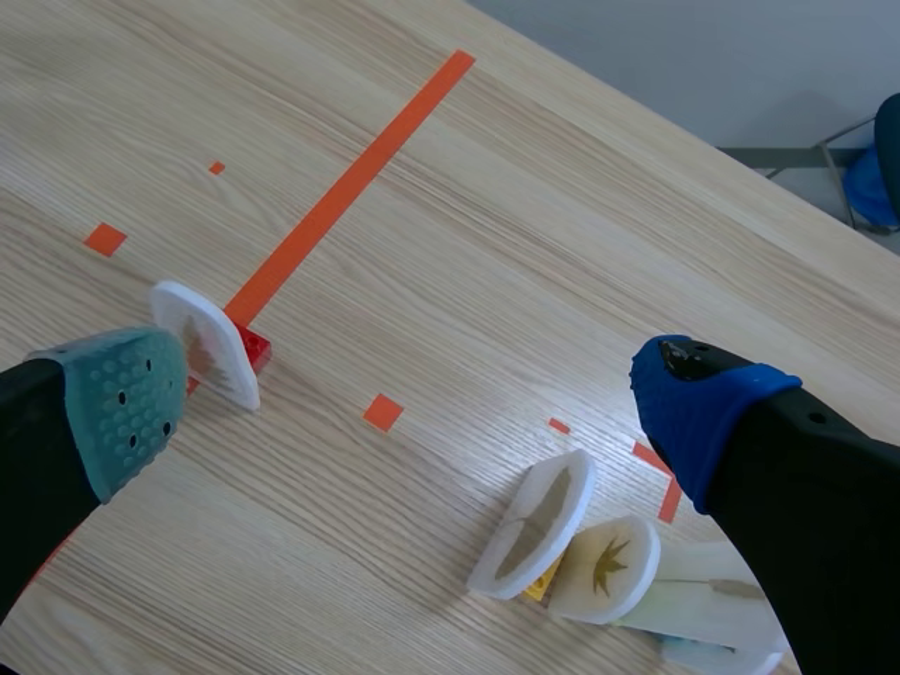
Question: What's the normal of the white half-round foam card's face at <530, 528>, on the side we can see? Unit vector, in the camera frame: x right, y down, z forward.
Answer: x=-0.80, y=-0.60, z=0.00

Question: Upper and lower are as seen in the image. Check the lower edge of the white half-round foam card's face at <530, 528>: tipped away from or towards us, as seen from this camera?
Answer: towards

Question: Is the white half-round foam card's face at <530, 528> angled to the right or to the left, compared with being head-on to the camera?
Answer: left

